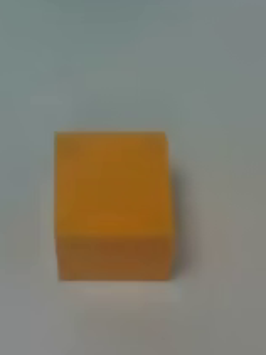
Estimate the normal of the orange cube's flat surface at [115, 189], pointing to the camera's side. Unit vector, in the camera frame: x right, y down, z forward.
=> x=0.03, y=-0.46, z=-0.89
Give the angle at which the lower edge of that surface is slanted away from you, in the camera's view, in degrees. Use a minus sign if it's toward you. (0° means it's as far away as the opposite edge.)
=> -27
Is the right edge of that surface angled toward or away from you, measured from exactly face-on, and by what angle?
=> 1 degree away
